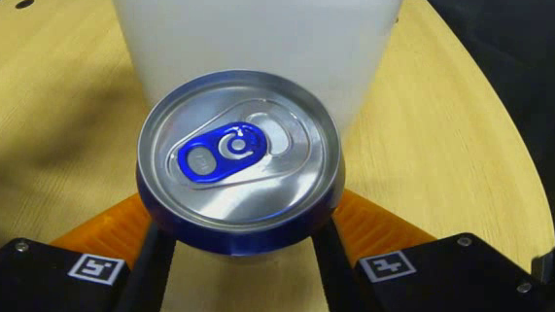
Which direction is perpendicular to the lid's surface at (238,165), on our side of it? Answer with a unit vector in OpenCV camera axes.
(0.07, -0.16, -0.98)
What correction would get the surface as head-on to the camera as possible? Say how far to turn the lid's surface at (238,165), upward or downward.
Turn it 7 deg down.
